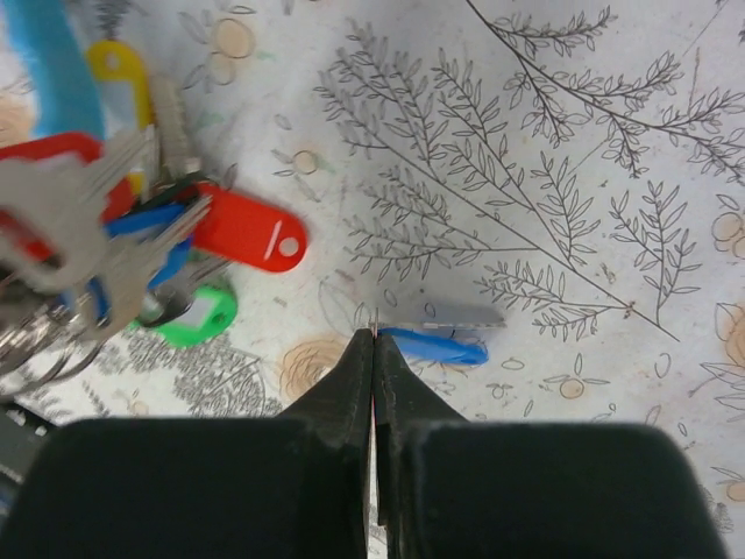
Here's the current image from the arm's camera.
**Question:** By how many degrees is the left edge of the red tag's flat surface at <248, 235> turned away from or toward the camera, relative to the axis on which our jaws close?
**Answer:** 13 degrees toward

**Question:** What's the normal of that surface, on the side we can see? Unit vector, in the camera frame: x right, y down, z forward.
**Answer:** (0.21, 0.07, -0.98)

